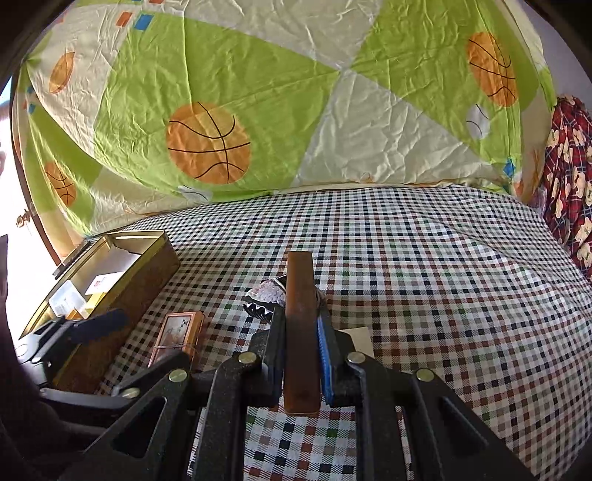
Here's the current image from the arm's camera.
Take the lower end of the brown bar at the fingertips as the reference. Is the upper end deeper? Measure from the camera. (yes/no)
yes

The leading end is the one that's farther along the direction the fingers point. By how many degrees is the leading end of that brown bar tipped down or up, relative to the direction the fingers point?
up by 28 degrees

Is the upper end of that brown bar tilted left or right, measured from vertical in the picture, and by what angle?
left by 1 degree

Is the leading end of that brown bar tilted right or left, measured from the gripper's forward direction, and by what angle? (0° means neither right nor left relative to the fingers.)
0 degrees

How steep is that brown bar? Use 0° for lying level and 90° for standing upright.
5 degrees

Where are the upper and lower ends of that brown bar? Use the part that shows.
(300, 251) and (302, 415)

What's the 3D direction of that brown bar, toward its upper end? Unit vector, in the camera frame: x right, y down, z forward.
x=0.01, y=-0.63, z=0.78

